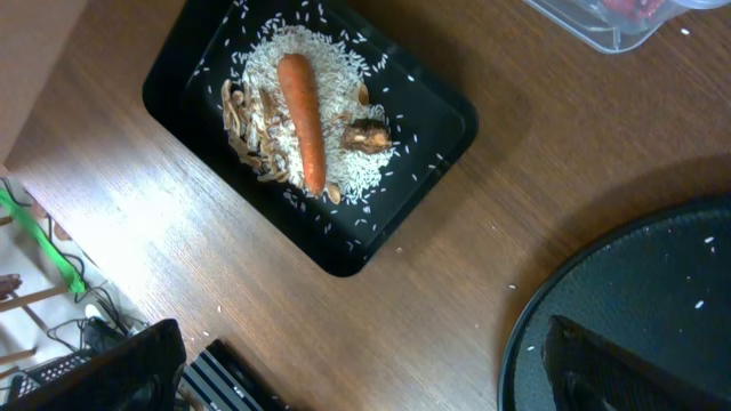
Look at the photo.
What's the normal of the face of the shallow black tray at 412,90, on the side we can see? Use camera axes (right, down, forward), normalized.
(-0.25, 0.16, -0.96)
